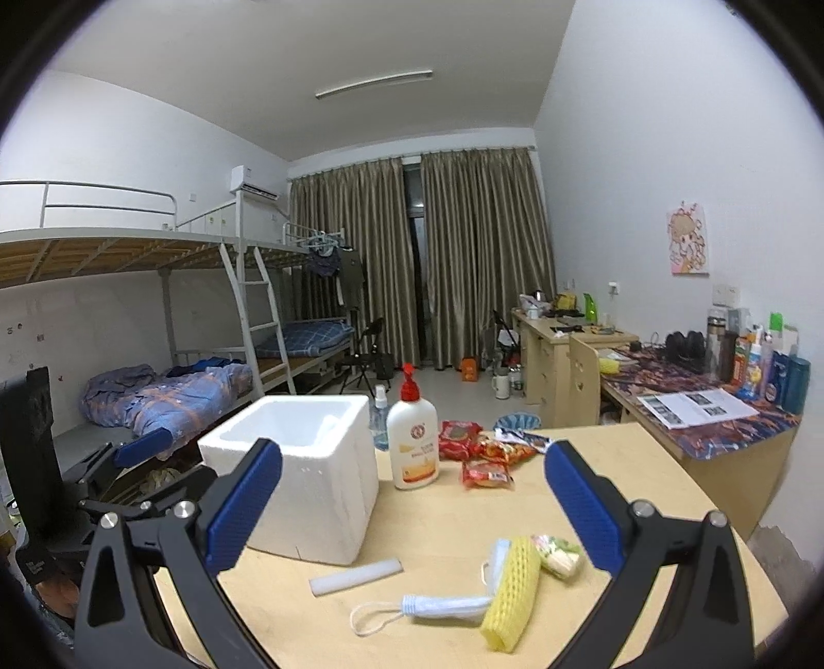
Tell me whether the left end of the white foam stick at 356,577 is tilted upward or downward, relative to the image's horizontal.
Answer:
Down
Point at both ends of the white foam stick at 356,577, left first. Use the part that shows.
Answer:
311,589 and 400,563
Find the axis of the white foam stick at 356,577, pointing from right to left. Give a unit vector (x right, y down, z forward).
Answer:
(-0.90, 0.14, -0.41)
